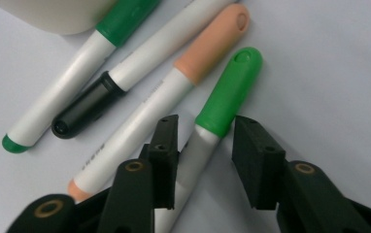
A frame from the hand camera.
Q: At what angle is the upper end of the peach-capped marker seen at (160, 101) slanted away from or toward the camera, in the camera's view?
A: toward by 6°
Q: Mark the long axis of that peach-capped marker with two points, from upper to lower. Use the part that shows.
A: (244, 7) and (74, 197)
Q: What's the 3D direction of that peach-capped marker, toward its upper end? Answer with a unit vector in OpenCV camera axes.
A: (0.67, -0.74, -0.05)
